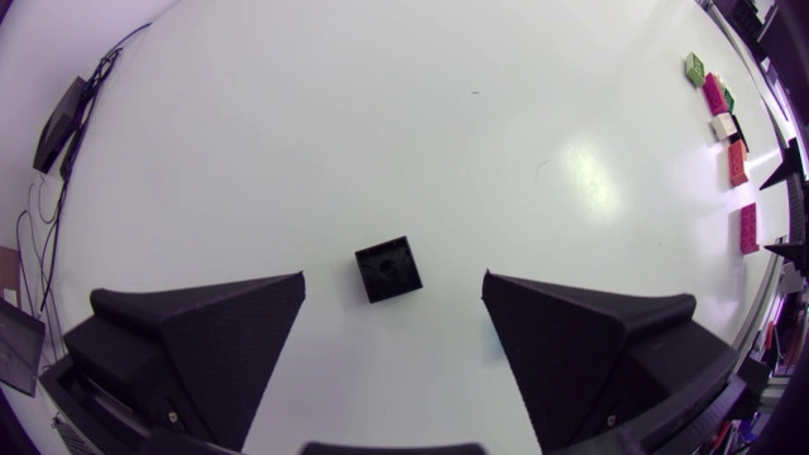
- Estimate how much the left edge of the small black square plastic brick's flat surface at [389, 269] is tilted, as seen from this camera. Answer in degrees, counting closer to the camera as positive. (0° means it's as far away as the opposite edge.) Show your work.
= Normal (right, down, forward): [-0.04, -0.15, -0.99]
Result: -5
